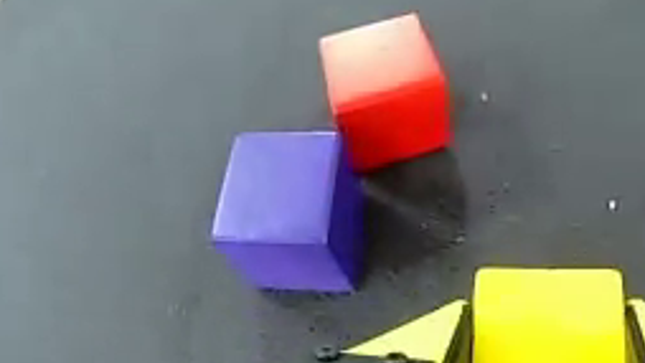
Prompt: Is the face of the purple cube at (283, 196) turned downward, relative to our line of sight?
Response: no

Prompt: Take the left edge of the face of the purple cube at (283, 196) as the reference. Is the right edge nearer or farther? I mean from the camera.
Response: nearer

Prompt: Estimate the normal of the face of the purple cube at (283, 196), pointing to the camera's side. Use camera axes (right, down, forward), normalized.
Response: x=-0.27, y=-0.52, z=-0.81

